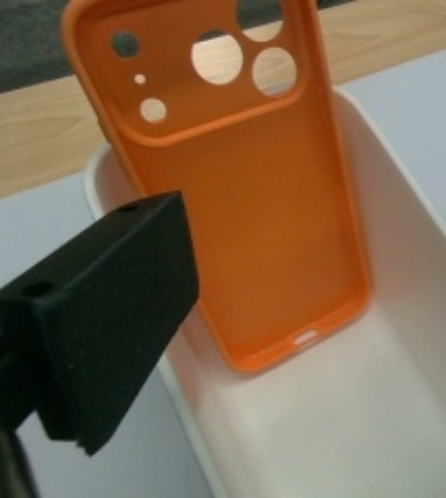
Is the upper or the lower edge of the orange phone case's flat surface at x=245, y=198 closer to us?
Upper
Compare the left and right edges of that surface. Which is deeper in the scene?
Right
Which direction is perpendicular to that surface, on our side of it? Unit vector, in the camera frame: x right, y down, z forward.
(0.20, 0.45, -0.87)
